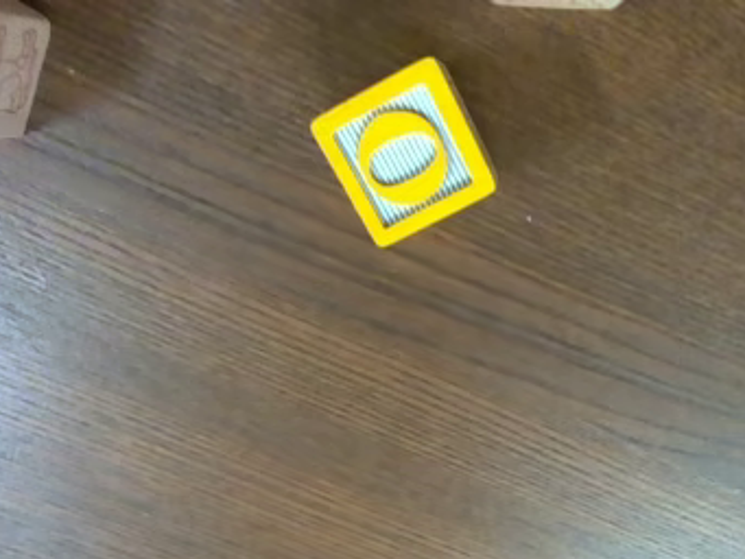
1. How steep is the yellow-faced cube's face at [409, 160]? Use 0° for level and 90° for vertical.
1 deg
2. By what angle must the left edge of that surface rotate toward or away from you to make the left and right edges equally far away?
turn it toward me by 8 deg
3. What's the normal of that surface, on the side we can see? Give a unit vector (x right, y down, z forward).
(-0.18, 0.24, -0.95)
